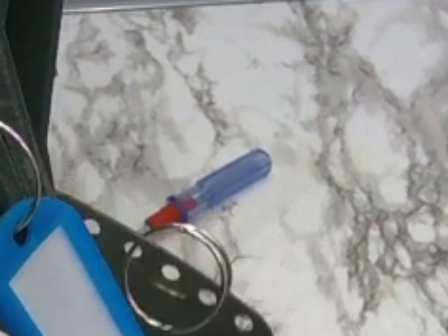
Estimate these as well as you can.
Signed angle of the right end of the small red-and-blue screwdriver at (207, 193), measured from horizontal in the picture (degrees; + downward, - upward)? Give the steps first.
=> Ends: right (270, 157); left (145, 229)
Result: -30
